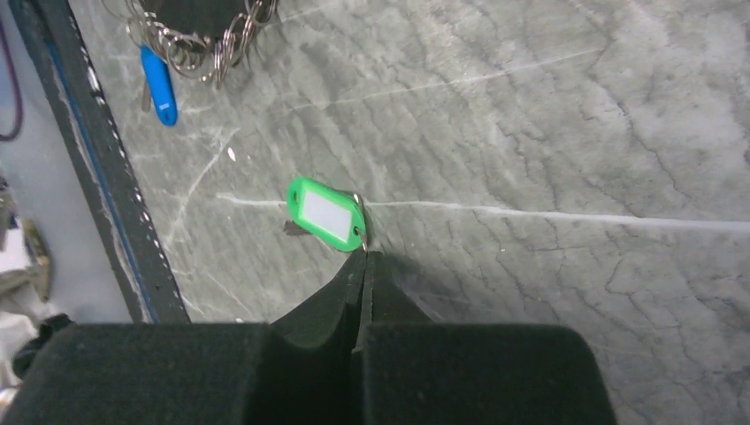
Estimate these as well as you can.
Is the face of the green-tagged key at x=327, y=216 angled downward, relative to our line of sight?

yes

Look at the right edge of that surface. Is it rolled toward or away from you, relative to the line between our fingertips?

toward me

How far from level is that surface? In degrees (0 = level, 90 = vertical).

3°

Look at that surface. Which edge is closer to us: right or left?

the right edge

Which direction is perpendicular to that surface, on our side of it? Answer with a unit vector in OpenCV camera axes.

(-0.60, 0.17, -0.78)

